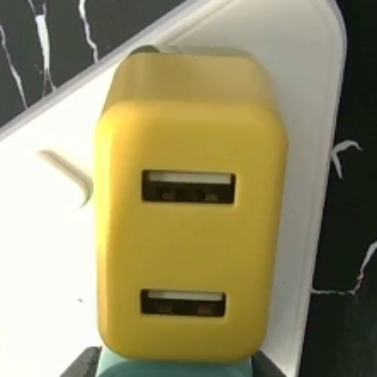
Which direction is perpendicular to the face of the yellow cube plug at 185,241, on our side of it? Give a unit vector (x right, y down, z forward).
[-0.04, 0.32, -0.94]
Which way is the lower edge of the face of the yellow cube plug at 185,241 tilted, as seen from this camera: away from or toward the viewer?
Away
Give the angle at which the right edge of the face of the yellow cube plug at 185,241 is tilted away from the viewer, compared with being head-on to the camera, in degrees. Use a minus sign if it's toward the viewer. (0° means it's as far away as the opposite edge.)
-3
